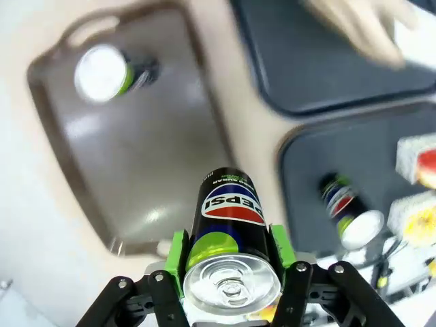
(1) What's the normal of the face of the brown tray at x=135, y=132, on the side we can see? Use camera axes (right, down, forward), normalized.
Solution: [-0.06, 0.41, -0.91]
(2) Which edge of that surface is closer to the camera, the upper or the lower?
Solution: upper
